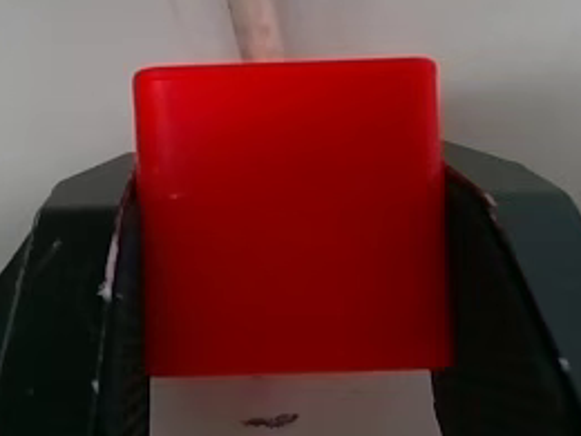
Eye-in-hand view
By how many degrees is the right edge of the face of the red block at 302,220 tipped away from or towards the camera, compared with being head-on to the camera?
Away from the camera by 2 deg

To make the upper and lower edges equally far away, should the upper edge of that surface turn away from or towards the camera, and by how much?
Turn it away from the camera by 2 deg

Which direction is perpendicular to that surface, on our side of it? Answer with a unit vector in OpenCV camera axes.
[0.03, 0.04, -1.00]

